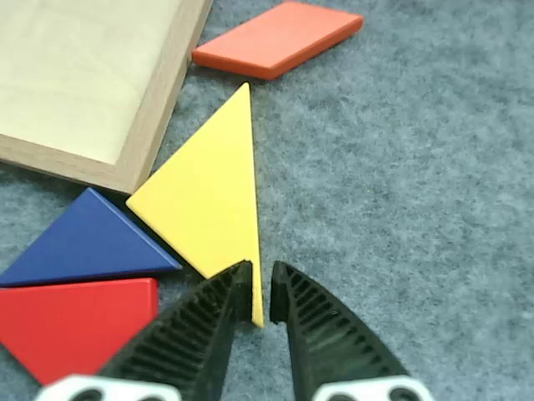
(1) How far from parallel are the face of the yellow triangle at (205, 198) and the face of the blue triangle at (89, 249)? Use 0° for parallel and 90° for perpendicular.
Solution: 1°
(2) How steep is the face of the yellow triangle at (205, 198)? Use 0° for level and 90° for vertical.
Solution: 0°
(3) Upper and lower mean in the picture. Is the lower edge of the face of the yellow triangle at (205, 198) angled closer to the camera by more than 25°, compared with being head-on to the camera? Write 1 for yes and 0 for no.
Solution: 0
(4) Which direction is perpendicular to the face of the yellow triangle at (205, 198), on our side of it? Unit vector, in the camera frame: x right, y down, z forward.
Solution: x=0.01, y=-0.23, z=-0.97
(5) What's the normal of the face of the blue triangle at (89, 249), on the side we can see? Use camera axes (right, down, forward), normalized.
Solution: x=0.00, y=-0.21, z=-0.98
